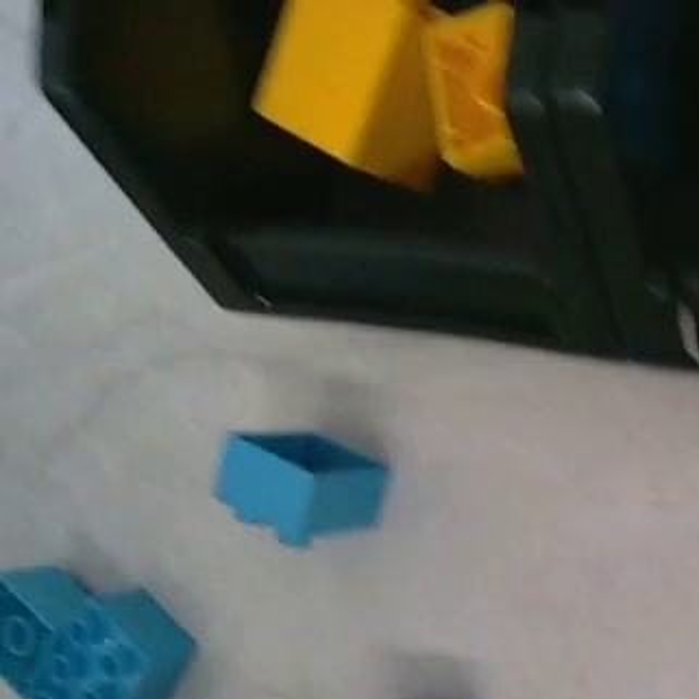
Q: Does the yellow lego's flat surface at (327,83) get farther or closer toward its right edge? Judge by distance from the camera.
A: closer
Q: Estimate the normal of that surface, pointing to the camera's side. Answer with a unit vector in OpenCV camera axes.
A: (-0.55, -0.06, -0.83)
